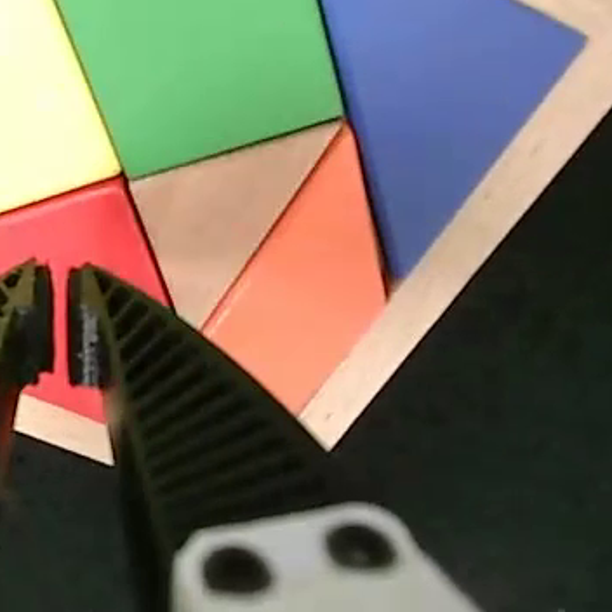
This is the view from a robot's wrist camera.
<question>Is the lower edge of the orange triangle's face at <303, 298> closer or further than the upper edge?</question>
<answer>further</answer>
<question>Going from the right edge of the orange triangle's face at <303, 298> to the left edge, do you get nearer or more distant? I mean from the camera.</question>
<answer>nearer</answer>
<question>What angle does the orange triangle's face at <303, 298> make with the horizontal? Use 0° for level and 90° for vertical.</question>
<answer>2°</answer>
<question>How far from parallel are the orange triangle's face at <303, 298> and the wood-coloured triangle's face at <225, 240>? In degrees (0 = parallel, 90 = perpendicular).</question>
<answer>2°</answer>
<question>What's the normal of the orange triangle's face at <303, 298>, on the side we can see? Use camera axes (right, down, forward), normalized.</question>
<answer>(0.20, 0.57, -0.80)</answer>
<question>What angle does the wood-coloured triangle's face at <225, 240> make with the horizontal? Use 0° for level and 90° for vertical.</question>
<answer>3°</answer>
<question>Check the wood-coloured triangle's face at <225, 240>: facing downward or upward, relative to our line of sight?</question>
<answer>downward</answer>
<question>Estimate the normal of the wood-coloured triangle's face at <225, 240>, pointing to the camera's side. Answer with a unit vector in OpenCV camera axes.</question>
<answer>(0.18, 0.55, -0.82)</answer>
